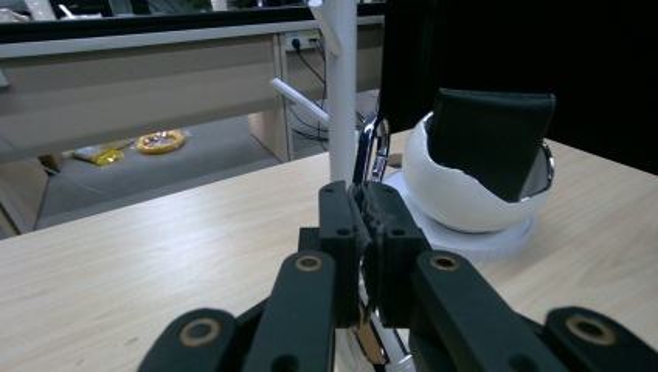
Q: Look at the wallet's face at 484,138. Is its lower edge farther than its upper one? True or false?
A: True.
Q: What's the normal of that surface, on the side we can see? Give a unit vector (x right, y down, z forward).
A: (-0.19, 0.43, -0.88)
